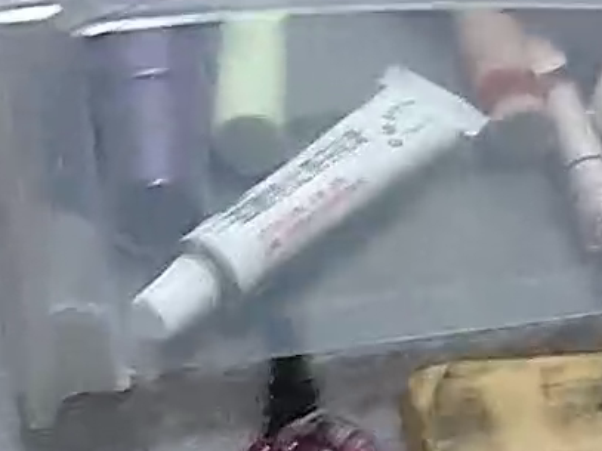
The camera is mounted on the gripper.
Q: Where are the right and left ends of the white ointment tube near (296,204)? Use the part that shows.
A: (458,79) and (137,333)
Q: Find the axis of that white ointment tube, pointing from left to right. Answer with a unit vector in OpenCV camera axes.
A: (0.73, -0.57, -0.37)
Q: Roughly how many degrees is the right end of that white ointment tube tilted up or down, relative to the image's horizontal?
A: 38 degrees up.
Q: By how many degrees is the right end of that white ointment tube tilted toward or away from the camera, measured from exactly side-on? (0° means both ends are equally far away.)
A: 22 degrees toward the camera.
